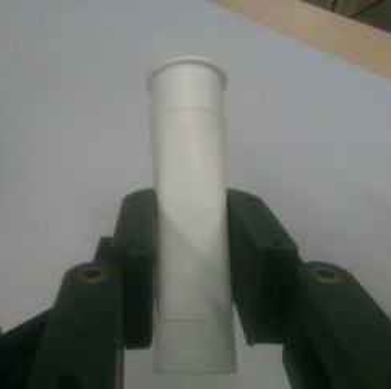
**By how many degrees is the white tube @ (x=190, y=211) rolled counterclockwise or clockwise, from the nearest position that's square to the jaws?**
CCW by 1°

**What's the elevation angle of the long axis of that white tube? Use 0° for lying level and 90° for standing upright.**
20°

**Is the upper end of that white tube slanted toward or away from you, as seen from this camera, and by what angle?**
away by 18°

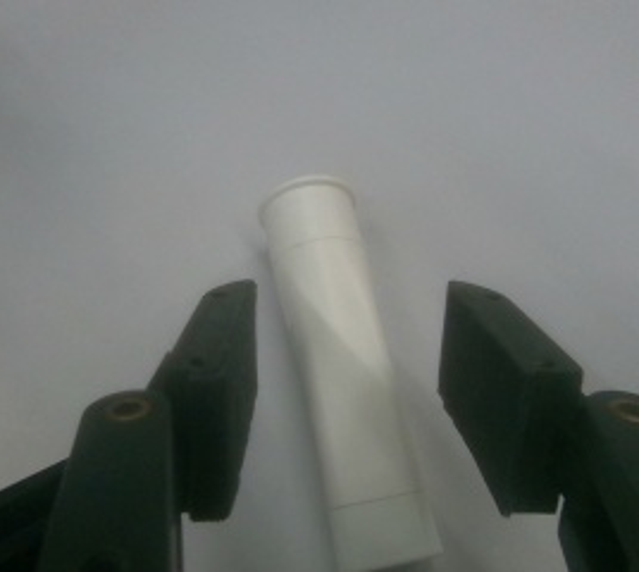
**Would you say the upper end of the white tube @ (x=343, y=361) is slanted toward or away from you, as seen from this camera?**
away

